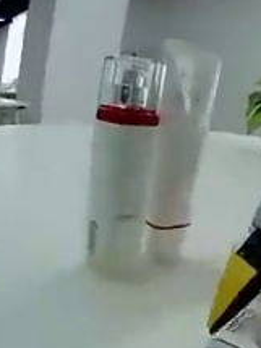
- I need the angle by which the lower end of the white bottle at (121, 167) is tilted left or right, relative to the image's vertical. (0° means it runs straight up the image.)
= 7° left
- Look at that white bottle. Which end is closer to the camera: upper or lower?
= upper
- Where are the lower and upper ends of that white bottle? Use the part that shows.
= (109, 278) and (135, 57)
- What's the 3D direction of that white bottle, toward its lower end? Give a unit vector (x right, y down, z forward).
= (-0.12, 0.98, 0.16)
